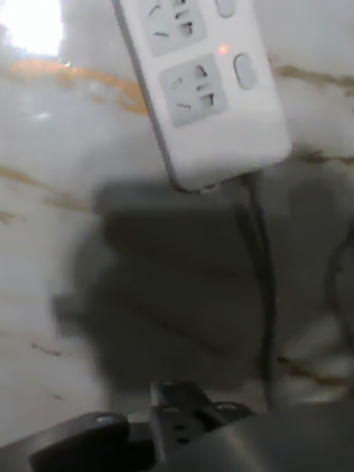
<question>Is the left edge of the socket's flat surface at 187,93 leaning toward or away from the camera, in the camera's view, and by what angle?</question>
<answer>Toward by 11°.</answer>
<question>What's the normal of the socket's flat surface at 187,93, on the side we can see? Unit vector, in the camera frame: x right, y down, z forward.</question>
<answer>(0.17, 0.24, -0.95)</answer>
